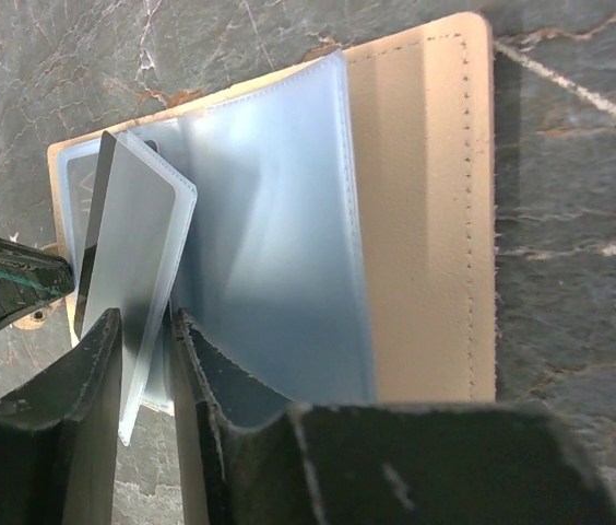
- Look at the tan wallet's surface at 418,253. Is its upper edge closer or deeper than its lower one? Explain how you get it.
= Normal (right, down, forward): [-0.50, 0.15, -0.85]
Result: Closer.
